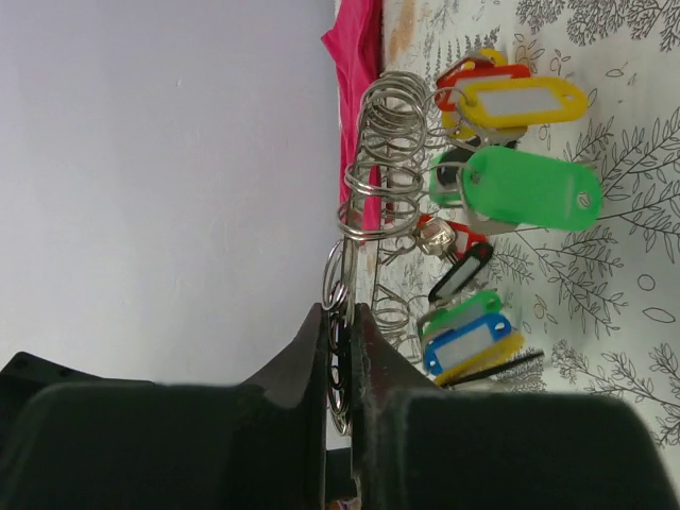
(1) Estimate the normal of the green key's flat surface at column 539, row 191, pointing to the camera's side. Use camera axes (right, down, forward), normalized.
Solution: x=-0.11, y=-0.06, z=-0.99
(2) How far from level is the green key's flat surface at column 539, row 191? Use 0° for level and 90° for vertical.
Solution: 75°
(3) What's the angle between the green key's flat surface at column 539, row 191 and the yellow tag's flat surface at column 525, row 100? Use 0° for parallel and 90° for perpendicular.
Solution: 25°
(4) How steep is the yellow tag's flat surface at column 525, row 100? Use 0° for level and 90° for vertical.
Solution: 80°
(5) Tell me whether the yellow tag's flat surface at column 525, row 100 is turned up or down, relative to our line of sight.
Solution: Up
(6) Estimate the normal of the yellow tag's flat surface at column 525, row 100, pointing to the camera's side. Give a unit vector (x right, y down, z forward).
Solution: x=-0.06, y=-0.48, z=-0.88
